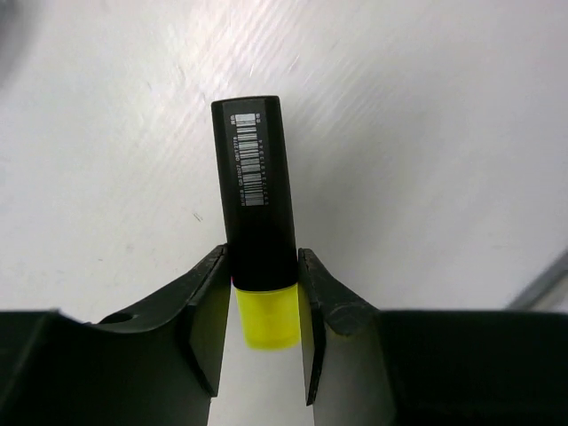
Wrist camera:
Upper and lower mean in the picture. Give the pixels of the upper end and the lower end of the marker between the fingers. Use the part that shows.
(238, 98) and (274, 349)
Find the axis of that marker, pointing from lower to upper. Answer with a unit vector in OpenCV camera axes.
(-0.12, -0.98, -0.17)
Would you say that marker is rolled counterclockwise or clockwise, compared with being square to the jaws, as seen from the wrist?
Counterclockwise
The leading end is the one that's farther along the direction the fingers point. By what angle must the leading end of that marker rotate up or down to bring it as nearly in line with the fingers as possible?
Turn it 50 deg down
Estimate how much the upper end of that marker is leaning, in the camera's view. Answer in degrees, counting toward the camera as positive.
13
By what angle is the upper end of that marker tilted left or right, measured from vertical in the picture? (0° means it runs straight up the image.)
8 deg left
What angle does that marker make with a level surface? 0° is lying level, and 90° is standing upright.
6 deg
